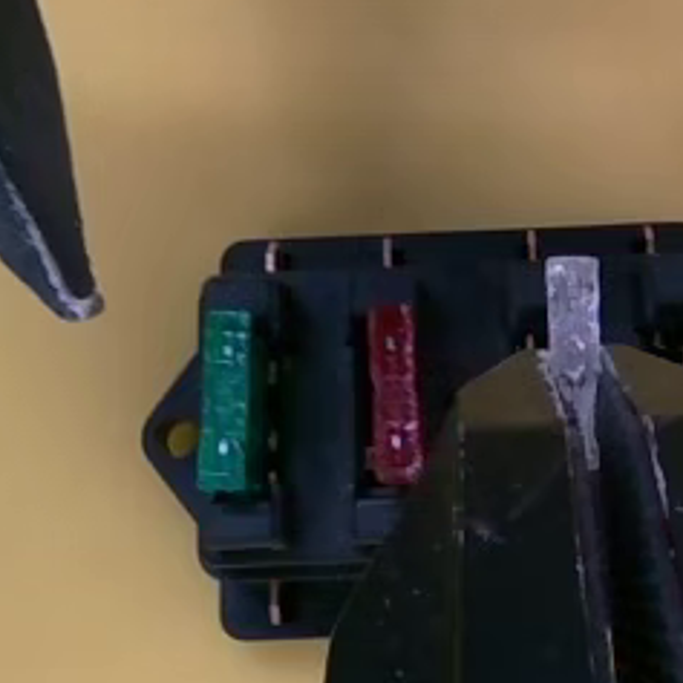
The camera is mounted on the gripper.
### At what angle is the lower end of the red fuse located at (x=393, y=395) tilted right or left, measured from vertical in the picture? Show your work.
Ends: lower (x=397, y=486); upper (x=390, y=306)
Result: 2° right

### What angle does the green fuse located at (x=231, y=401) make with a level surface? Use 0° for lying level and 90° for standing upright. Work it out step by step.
Ends: upper (x=230, y=309); lower (x=232, y=495)
Axis, lower to upper (right, down, forward): [-0.03, -0.98, 0.20]
Up: [-0.10, -0.18, -0.98]
Result: 1°

